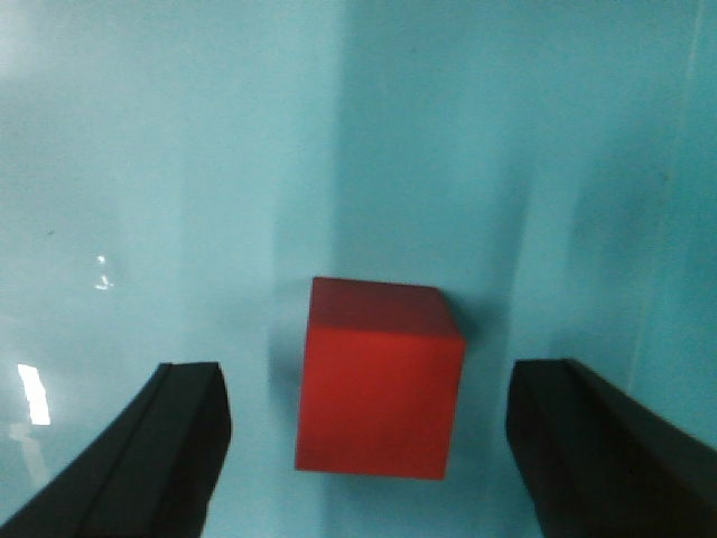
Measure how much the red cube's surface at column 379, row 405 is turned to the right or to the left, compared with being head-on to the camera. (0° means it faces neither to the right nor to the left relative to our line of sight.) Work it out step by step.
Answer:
Normal (right, down, forward): x=0.05, y=0.23, z=-0.97
Result: Right by 5°
